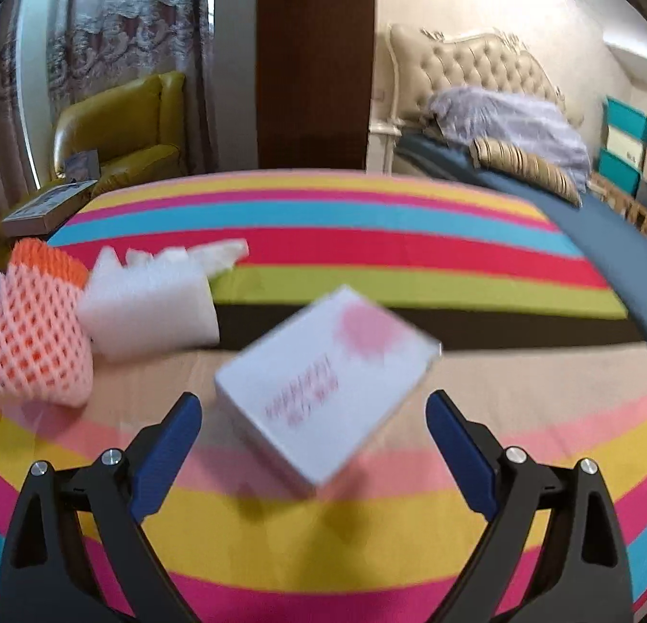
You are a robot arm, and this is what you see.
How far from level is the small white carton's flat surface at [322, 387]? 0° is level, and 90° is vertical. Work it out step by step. Normal (right, down, forward): x=0.06, y=-0.68, z=-0.73
Up: x=0.03, y=-0.71, z=-0.71
Result: 3 degrees
